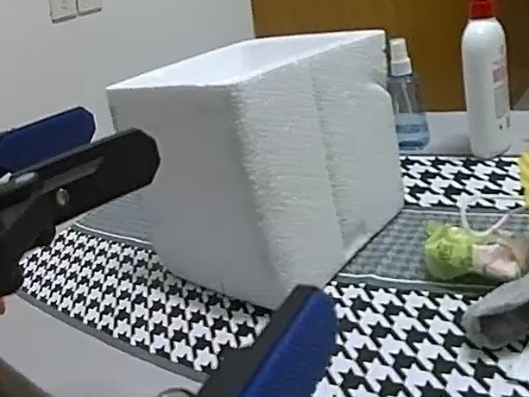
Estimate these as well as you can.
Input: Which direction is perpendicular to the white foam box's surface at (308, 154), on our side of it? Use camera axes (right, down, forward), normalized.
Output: x=0.67, y=0.12, z=-0.74
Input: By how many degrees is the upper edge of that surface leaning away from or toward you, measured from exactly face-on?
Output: toward me by 6 deg
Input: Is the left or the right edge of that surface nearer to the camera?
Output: the left edge
